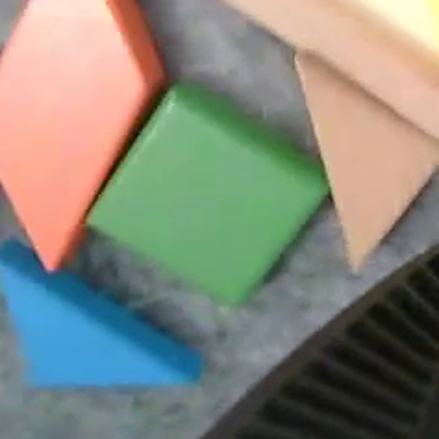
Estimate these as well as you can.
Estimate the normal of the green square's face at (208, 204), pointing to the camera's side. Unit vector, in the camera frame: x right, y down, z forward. x=-0.31, y=0.45, z=-0.84
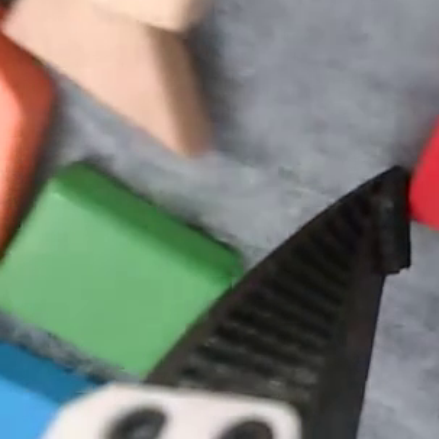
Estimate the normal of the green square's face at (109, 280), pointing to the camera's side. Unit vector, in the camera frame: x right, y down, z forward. x=-0.35, y=0.60, z=-0.72
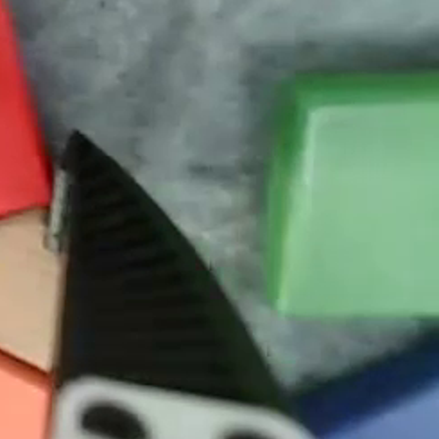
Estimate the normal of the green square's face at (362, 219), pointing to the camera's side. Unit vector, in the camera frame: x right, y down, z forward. x=0.22, y=0.53, z=-0.82
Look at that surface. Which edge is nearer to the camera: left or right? The left edge
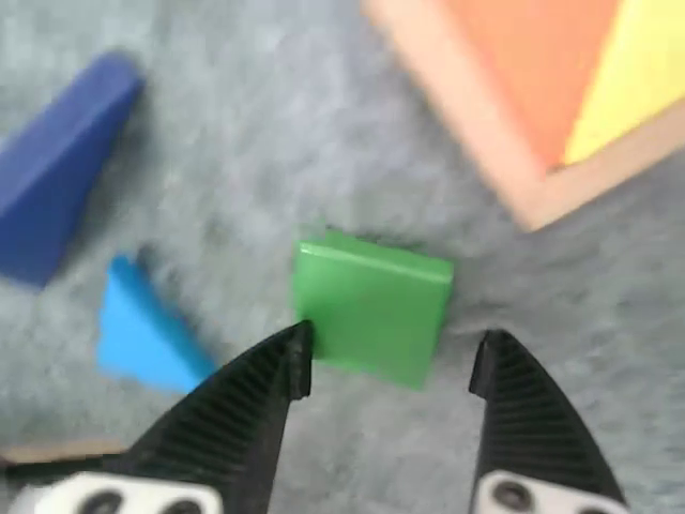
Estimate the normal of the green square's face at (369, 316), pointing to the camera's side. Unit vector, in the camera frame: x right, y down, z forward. x=-0.19, y=0.55, z=-0.81
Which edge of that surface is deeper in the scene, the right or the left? The left edge
